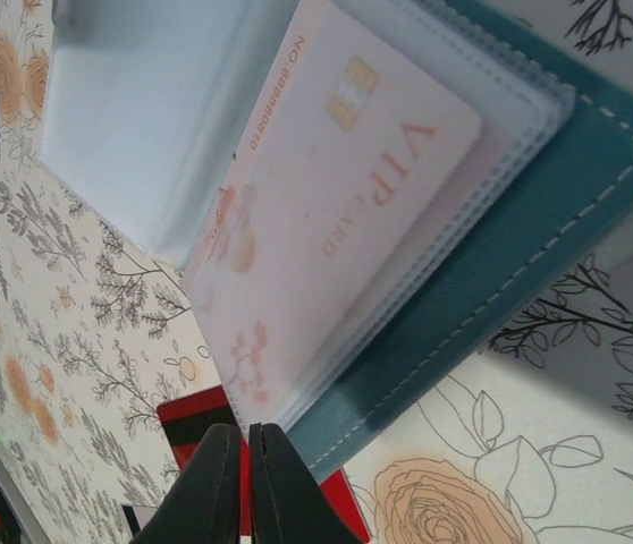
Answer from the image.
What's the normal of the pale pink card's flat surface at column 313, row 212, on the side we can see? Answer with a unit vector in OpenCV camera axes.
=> x=-0.74, y=0.04, z=-0.67
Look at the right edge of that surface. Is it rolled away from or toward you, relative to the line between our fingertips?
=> toward me
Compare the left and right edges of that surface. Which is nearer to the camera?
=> the right edge
